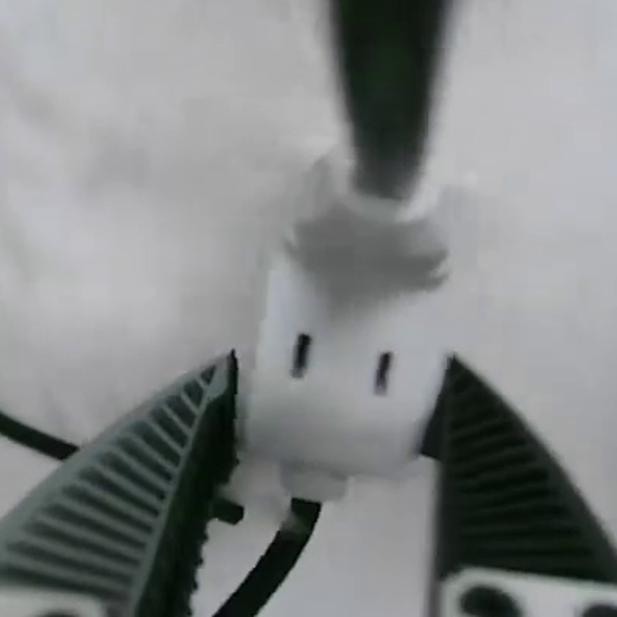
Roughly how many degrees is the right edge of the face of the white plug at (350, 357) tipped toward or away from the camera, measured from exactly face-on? Away by 6°.
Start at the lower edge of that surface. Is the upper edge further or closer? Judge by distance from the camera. Closer.
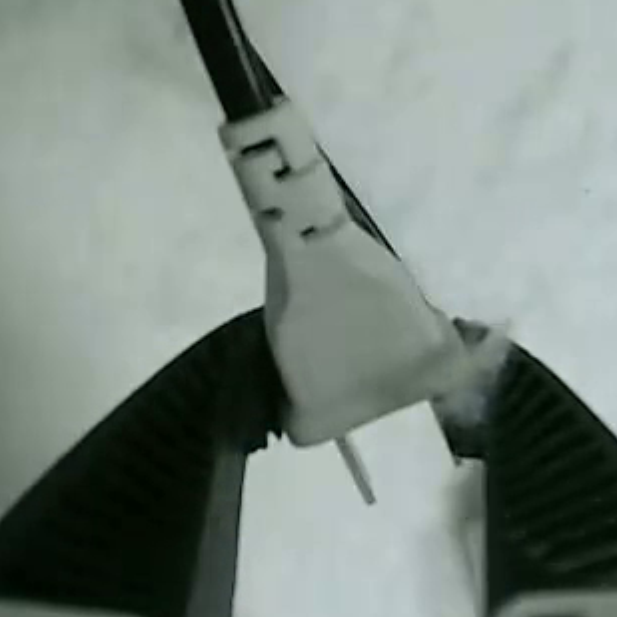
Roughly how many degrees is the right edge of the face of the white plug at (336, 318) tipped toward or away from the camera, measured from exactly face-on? Toward by 4°.
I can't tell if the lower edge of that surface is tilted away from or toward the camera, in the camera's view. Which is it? Away.
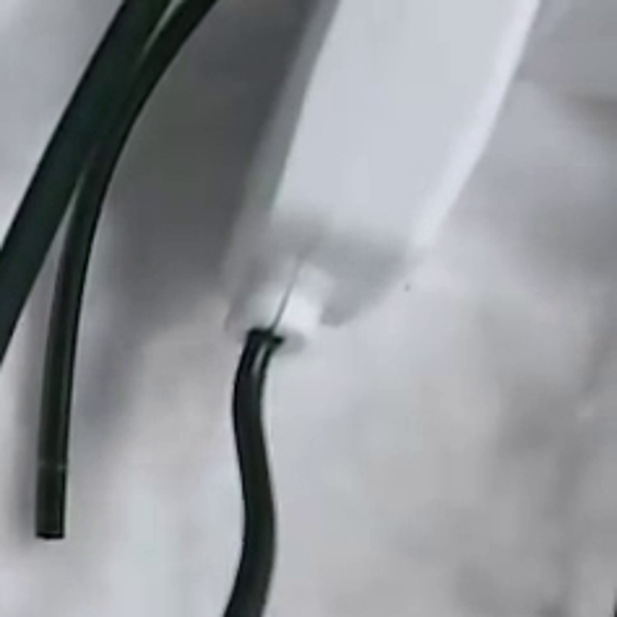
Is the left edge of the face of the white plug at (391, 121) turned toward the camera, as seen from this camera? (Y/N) Y
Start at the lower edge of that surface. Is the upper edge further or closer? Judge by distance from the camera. Further.
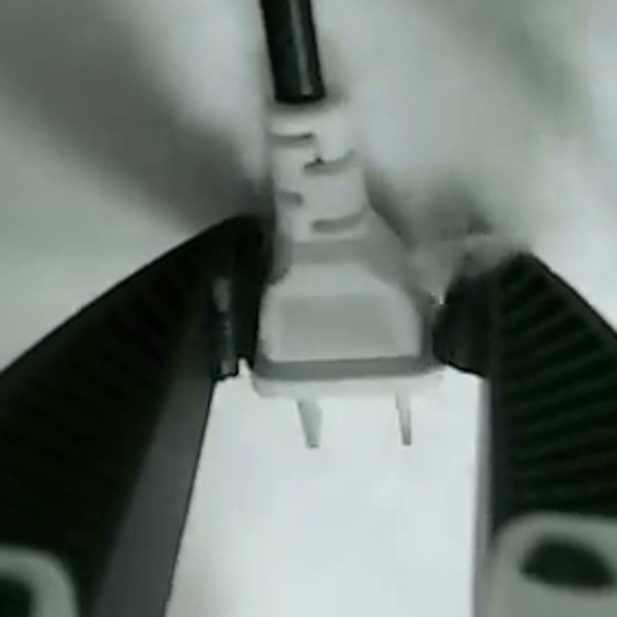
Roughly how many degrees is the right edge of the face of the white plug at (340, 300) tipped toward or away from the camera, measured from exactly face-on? Toward by 6°.
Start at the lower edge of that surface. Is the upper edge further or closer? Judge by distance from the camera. Closer.
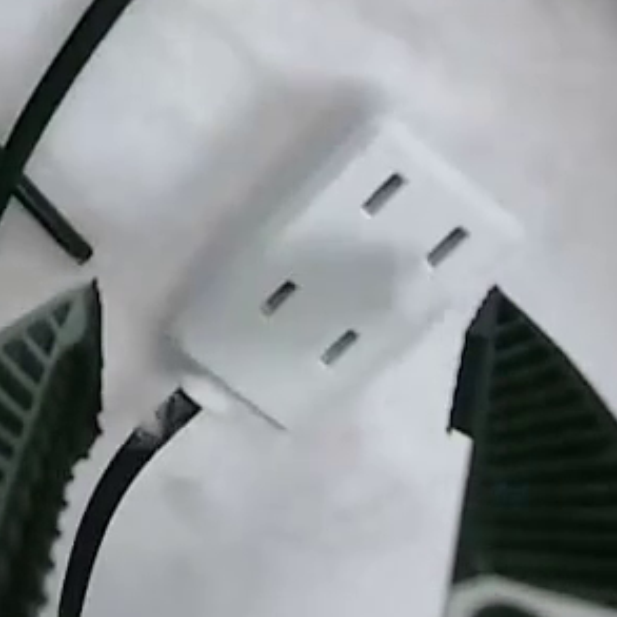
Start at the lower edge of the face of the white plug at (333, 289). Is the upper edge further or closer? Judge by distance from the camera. Closer.
